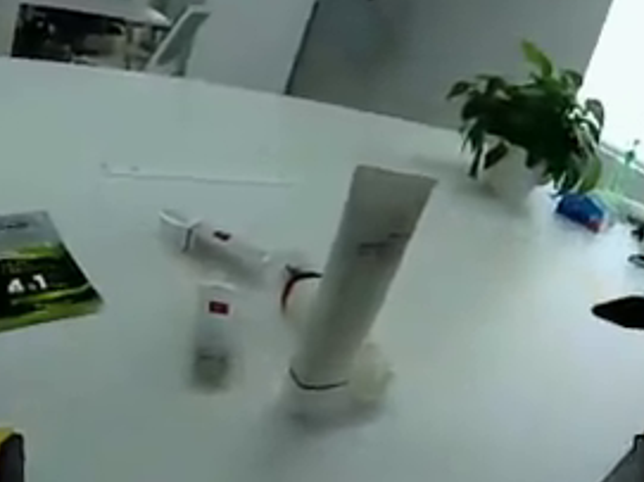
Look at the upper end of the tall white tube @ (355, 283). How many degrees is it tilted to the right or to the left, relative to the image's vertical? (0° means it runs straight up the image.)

22 deg to the right

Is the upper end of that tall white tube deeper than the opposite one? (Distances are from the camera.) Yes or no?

No

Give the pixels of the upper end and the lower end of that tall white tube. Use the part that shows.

(402, 166) and (306, 398)

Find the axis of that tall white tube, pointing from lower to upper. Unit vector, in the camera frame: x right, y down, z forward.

[0.31, -0.86, -0.40]

